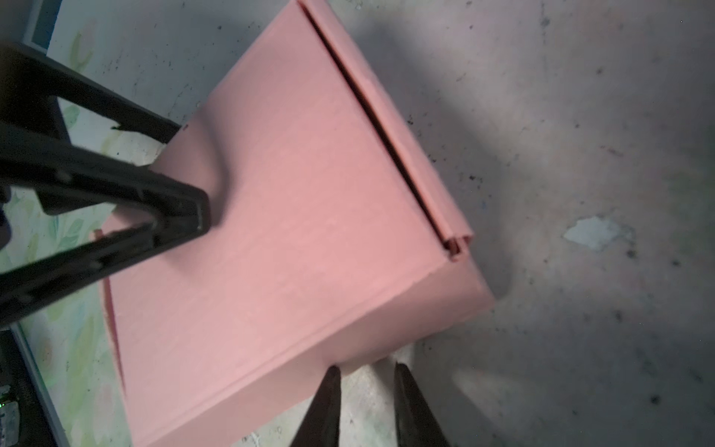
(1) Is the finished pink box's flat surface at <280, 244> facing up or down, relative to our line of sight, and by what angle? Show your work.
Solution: Normal (right, down, forward): x=-0.43, y=-0.15, z=-0.89
Result: 6 deg up
